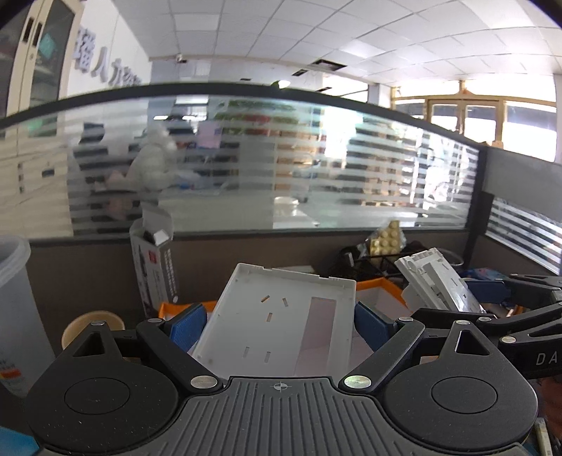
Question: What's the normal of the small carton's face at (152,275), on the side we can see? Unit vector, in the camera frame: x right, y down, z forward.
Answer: [-0.48, 0.29, -0.83]

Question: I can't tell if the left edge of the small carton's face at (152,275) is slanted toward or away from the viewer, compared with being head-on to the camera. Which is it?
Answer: Away from the viewer

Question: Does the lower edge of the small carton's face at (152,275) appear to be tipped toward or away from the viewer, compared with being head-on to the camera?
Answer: Away from the viewer

